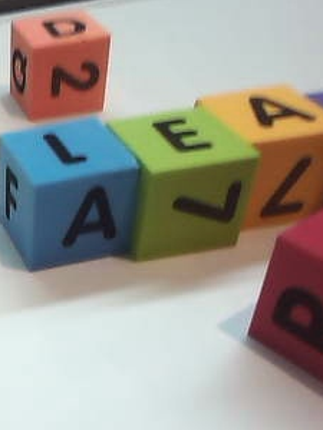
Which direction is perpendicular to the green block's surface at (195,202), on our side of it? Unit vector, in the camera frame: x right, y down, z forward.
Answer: [0.44, 0.55, -0.71]
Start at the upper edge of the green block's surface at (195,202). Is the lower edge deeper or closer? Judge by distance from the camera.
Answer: deeper
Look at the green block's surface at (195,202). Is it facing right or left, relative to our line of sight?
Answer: right
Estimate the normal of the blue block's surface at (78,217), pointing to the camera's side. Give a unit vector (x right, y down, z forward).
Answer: [0.46, 0.55, -0.70]
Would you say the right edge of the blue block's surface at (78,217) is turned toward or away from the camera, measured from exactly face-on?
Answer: away
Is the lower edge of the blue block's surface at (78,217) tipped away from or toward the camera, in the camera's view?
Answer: away
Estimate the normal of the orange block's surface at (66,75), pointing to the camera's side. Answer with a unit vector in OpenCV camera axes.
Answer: [0.42, 0.55, -0.72]
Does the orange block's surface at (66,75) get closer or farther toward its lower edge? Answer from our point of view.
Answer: farther
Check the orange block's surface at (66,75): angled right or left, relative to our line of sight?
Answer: right
